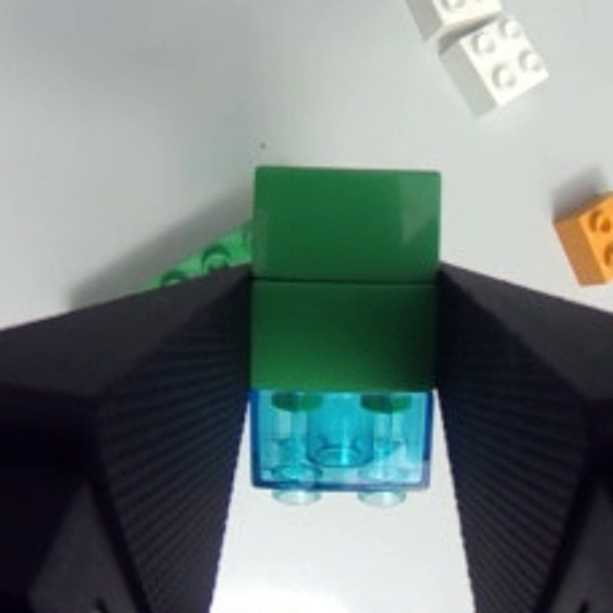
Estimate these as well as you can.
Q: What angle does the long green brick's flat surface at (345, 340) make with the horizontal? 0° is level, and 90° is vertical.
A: 16 degrees
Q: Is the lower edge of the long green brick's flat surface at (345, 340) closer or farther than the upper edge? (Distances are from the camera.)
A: farther
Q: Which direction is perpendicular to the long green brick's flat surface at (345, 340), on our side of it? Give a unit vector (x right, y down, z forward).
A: x=-0.05, y=0.11, z=-0.99
